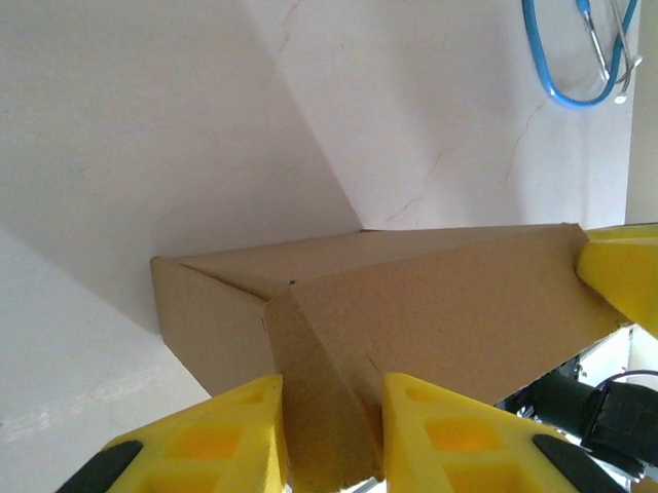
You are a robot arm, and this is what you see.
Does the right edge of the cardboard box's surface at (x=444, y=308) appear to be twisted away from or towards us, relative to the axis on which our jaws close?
Away.
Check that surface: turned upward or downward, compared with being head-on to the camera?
Up.
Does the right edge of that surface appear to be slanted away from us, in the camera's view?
Yes.
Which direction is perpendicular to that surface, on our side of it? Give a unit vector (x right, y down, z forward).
[0.47, -0.37, -0.80]
